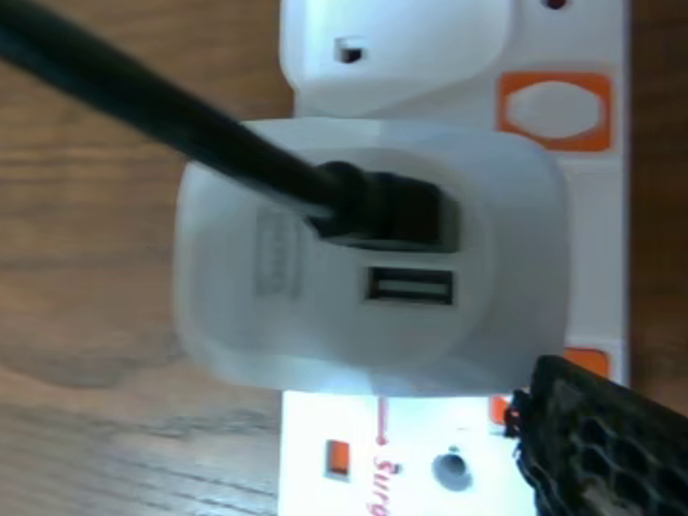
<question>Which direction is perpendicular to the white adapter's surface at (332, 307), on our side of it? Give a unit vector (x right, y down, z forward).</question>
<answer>(-0.22, 0.03, -0.98)</answer>
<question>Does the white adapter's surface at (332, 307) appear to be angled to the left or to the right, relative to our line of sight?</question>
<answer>left</answer>
